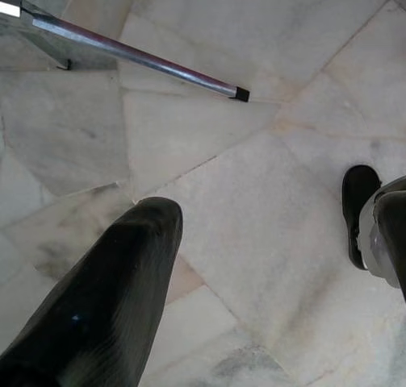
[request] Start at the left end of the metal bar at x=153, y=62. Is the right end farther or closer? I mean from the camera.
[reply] farther
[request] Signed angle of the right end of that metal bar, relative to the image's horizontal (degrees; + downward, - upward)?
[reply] 20
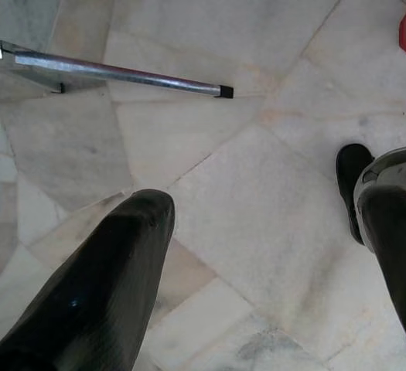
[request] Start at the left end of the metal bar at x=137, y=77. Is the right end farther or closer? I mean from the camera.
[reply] farther
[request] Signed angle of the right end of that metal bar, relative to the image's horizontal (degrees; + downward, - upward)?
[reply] 9
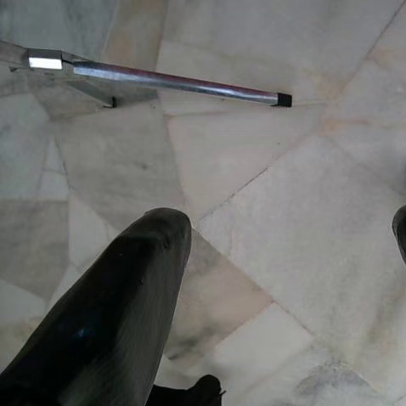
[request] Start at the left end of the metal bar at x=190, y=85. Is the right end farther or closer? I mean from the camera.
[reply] farther
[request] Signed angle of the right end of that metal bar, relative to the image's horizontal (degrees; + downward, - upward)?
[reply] 9
